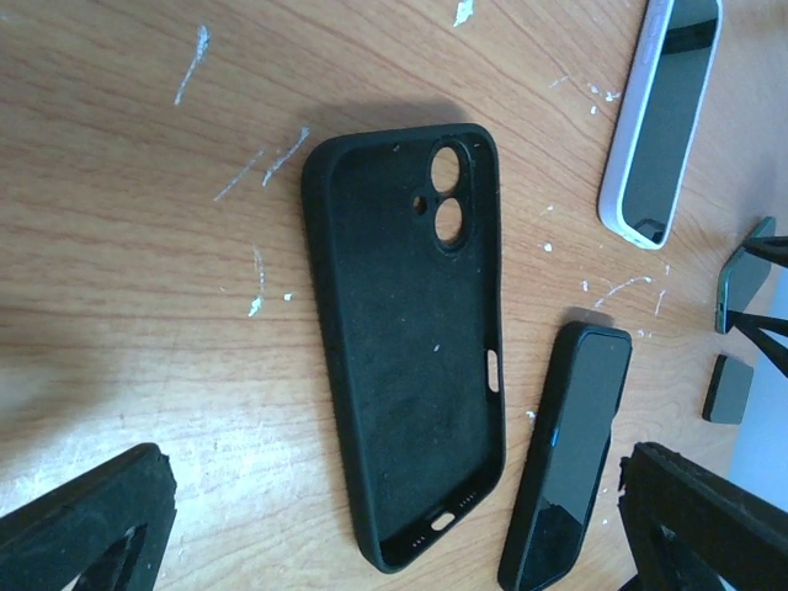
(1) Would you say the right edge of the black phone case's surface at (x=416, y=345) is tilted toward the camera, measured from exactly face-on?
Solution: No
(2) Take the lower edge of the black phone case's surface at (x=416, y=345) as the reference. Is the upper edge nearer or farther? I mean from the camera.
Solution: Nearer
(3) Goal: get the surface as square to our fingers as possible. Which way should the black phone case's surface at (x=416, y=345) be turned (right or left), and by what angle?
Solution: Turn it 44° left
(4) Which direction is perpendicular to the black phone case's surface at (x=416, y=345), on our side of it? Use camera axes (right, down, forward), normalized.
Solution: [0.68, 0.17, -0.71]
